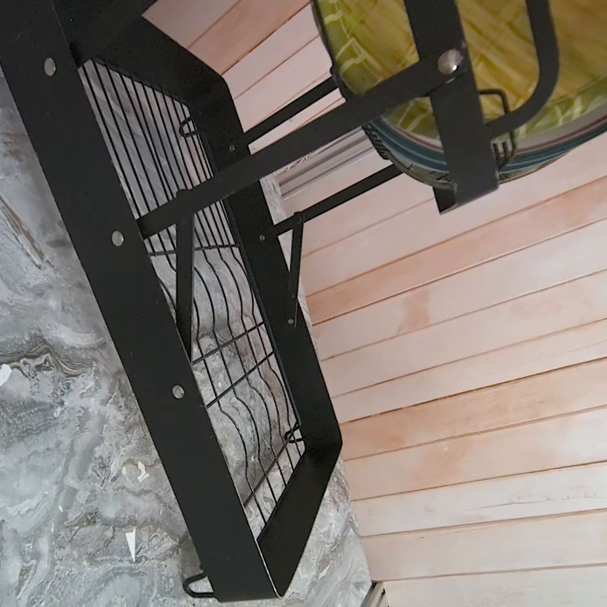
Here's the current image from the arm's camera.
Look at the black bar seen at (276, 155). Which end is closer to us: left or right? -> right
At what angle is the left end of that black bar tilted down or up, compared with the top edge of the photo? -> down by 28°
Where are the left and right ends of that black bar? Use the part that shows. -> (138, 228) and (445, 65)
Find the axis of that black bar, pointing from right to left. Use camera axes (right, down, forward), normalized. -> [-0.92, 0.28, 0.27]
